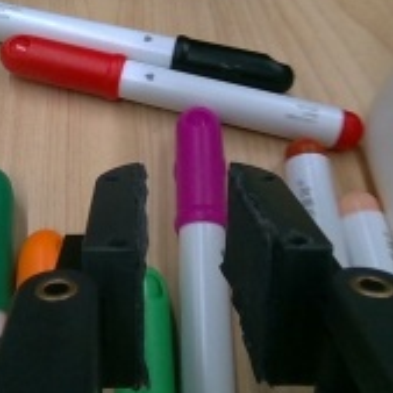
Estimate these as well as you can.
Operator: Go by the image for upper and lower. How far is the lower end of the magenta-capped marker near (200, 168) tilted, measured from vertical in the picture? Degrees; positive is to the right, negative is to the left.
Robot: 0
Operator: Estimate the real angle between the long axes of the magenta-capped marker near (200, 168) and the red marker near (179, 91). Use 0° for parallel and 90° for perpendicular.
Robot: 81°.
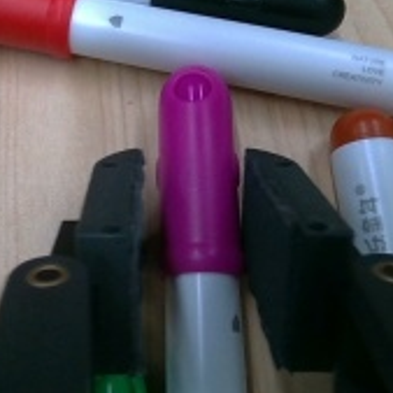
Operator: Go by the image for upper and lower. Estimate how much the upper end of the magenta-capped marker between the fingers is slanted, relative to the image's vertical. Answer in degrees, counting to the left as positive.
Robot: 3
